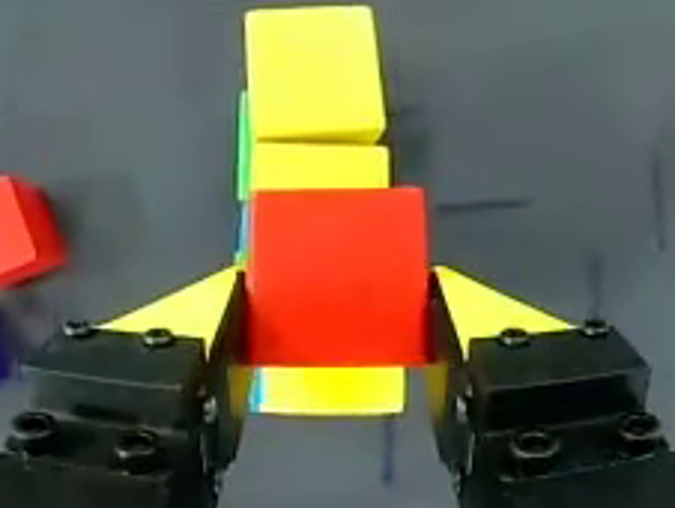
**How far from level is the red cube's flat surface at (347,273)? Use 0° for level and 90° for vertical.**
7 degrees

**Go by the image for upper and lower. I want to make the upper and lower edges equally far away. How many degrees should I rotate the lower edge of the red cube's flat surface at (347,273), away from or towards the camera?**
turn it 5 degrees away from the camera

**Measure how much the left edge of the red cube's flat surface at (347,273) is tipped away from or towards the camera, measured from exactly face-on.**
0 degrees

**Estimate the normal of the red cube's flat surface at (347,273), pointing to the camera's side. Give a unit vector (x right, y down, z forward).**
(-0.02, -0.11, -0.99)

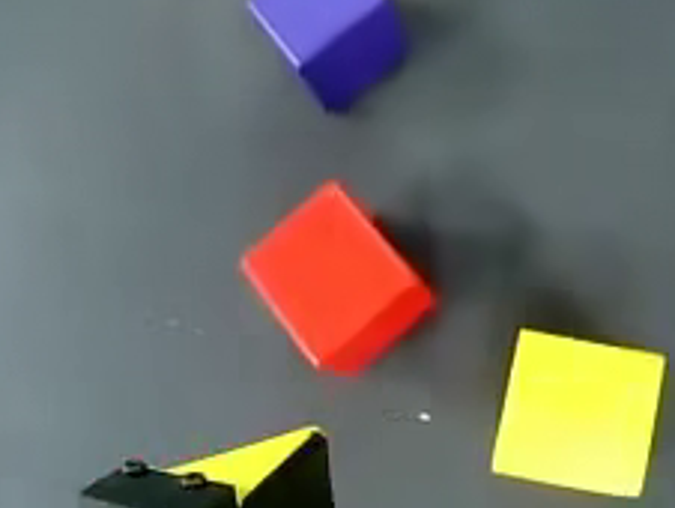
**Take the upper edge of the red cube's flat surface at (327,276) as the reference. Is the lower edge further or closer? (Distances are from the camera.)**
closer

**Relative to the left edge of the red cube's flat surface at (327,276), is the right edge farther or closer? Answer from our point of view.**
closer

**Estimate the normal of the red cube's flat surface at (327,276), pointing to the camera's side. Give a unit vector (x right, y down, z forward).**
(-0.29, -0.24, -0.93)

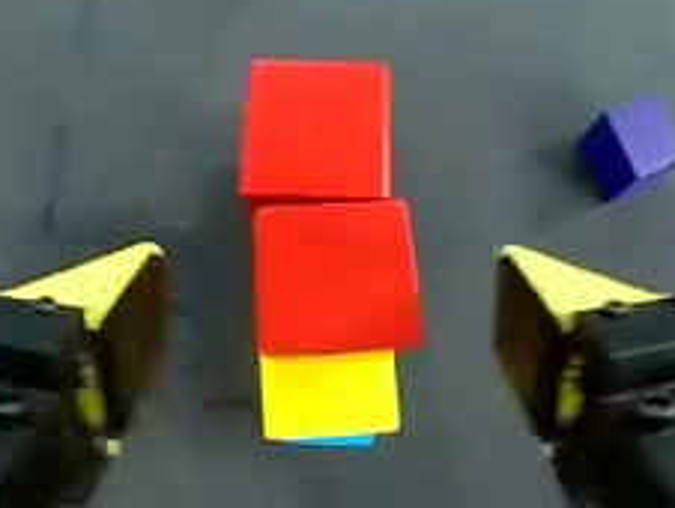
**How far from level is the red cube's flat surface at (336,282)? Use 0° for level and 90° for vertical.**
1 degree

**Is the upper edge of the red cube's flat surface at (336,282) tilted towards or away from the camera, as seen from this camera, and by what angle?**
9 degrees away

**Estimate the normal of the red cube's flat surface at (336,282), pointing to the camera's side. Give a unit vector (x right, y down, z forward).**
(0.06, -0.20, -0.98)

